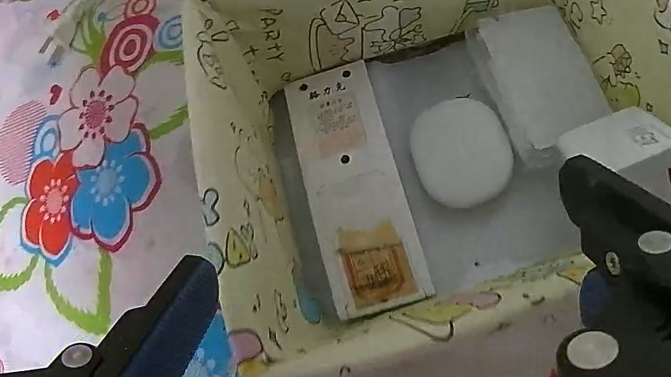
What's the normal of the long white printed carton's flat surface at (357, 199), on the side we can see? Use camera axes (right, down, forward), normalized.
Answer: [-0.20, -0.27, -0.94]
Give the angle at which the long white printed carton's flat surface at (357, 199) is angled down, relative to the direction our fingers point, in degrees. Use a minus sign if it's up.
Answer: -38
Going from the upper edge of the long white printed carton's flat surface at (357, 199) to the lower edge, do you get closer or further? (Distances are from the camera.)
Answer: closer
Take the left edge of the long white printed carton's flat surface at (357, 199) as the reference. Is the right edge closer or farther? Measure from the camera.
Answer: closer
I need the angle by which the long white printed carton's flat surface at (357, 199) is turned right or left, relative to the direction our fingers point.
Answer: left by 6 deg
